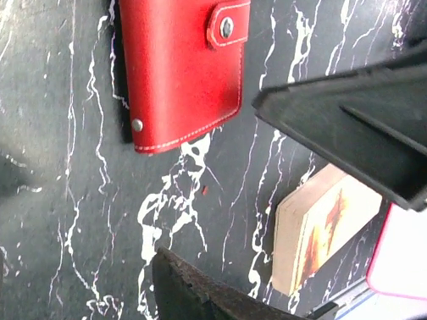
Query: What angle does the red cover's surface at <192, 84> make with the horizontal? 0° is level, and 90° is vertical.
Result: 2°
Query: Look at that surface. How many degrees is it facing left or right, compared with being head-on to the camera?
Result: 51° right
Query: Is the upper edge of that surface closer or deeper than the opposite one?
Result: closer
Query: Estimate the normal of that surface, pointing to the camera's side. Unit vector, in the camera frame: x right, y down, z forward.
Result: [0.80, 0.25, -0.54]
